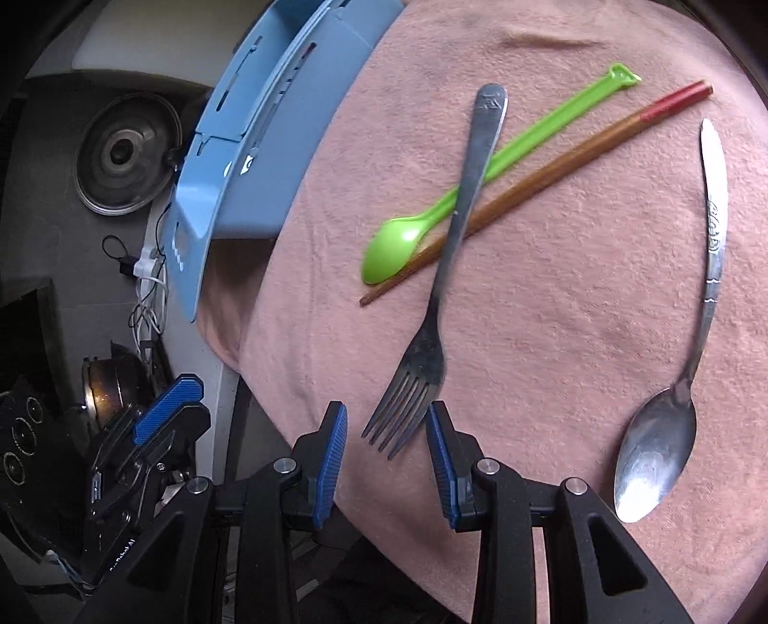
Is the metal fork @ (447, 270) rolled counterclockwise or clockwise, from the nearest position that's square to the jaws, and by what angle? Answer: clockwise by 14 degrees
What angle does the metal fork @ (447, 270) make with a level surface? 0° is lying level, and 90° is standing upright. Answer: 0 degrees
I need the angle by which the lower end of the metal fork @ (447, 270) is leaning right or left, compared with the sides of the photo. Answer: left by 16 degrees
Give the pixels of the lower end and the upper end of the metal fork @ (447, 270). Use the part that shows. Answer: (388, 458) and (492, 83)
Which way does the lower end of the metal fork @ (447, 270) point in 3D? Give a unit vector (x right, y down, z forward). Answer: (-0.25, 0.95, 0.20)
